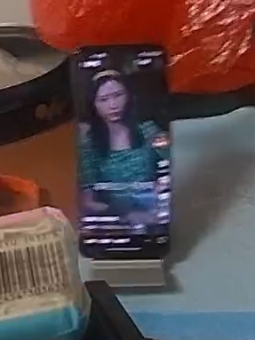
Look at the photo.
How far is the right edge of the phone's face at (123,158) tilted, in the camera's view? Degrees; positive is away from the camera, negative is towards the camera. 2
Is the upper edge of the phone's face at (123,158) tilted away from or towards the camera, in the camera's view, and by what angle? towards the camera by 4 degrees
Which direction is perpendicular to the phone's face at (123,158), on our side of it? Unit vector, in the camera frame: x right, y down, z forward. (0.04, 0.09, -1.00)
